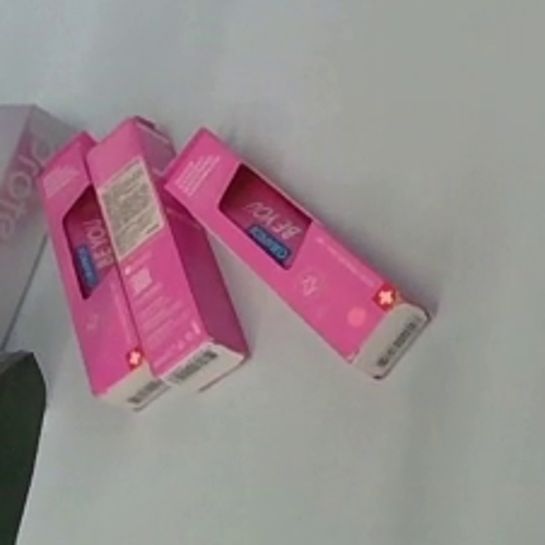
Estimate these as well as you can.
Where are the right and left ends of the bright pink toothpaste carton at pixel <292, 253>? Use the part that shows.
<403, 353> and <181, 153>
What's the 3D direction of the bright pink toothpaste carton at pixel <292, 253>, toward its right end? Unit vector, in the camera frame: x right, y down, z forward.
(0.53, 0.50, -0.68)
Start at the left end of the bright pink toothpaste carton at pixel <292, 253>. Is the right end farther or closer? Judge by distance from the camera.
closer
